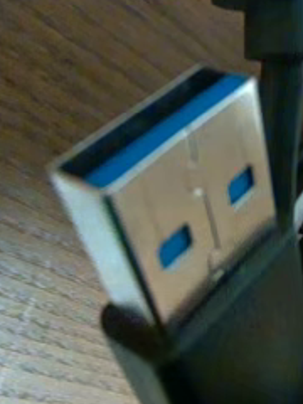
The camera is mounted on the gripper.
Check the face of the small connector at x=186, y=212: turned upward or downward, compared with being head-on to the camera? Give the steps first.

Normal (right, down, forward): x=0.57, y=0.26, z=-0.78
Result: Downward

